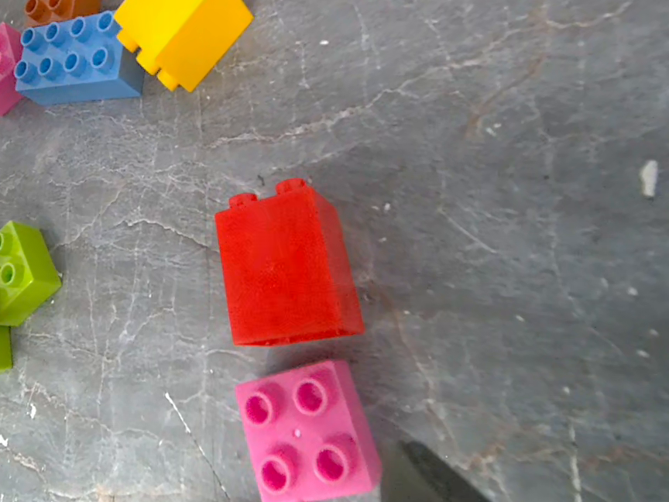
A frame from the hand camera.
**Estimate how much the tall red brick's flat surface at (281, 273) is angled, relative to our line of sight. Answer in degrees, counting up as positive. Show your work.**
Normal (right, down, forward): [-0.23, -0.14, -0.96]
Result: 6

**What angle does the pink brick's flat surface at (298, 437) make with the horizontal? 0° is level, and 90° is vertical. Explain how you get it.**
Normal (right, down, forward): [-0.24, -0.16, -0.96]
Up: [-0.23, -0.14, -0.96]
Result: 2 degrees

